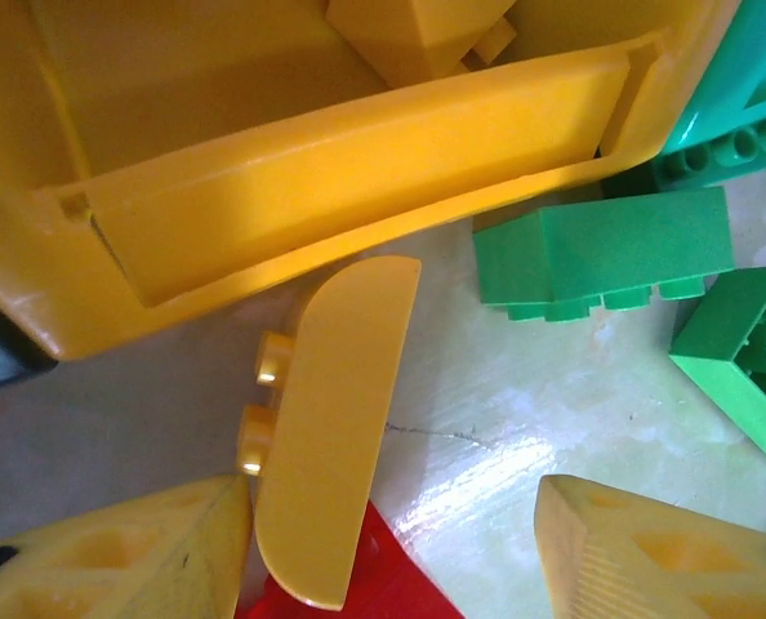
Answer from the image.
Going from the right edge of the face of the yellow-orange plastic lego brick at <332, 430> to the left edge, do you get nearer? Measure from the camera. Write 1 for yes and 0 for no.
1

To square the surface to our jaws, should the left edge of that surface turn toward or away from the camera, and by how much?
turn it 15° away from the camera

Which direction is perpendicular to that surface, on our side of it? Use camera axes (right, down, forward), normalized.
x=0.24, y=-0.01, z=-0.97

